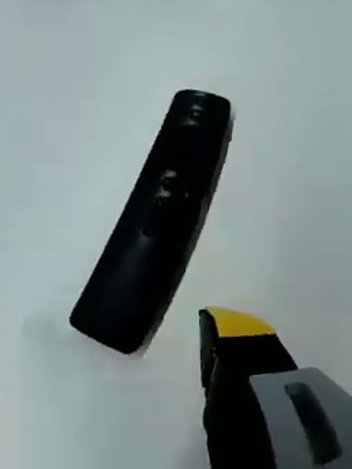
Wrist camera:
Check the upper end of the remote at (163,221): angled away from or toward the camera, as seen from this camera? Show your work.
Ends: upper (209,92); lower (104,345)
Axis, lower to upper (right, down, forward): x=0.36, y=-0.91, z=0.22
Result: away

